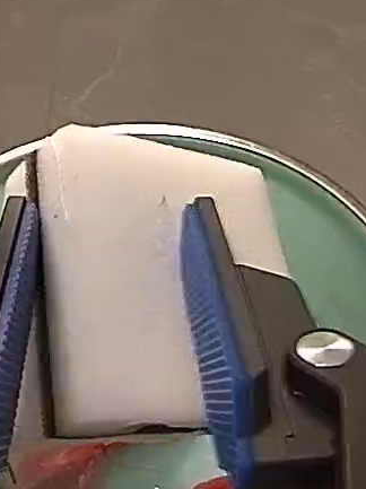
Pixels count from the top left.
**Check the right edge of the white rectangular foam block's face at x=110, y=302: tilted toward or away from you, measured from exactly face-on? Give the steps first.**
Normal (right, down, forward): x=0.39, y=-0.41, z=-0.82
Result: Away from me.

